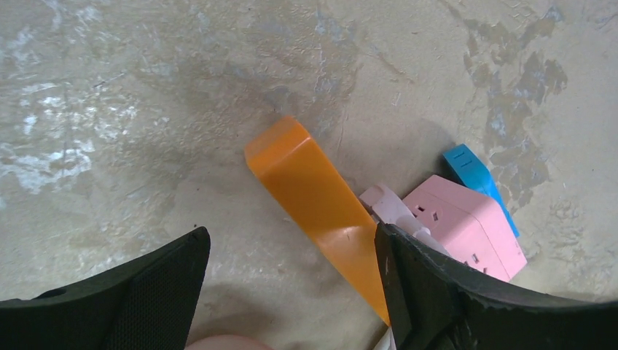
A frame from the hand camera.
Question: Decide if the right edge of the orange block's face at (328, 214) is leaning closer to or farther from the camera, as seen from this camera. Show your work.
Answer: Normal (right, down, forward): [0.18, 0.28, -0.94]
Result: farther

